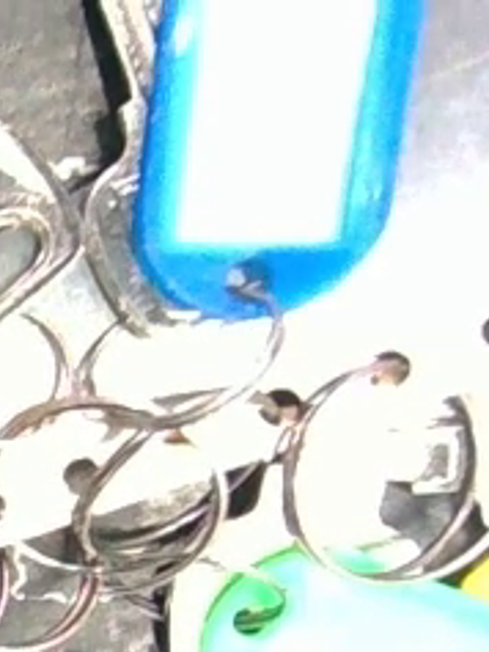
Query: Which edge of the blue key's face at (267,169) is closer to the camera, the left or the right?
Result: Left
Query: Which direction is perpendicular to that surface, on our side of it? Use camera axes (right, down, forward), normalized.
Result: [0.24, 0.02, -0.97]
